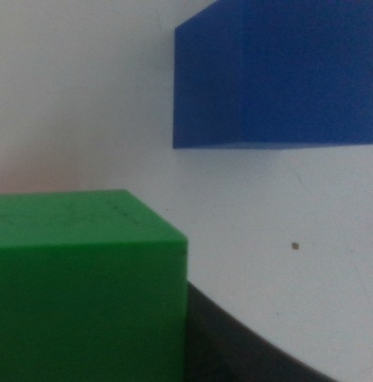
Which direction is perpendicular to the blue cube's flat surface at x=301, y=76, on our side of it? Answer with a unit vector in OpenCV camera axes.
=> x=0.40, y=0.05, z=-0.92
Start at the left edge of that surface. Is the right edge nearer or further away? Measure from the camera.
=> further away
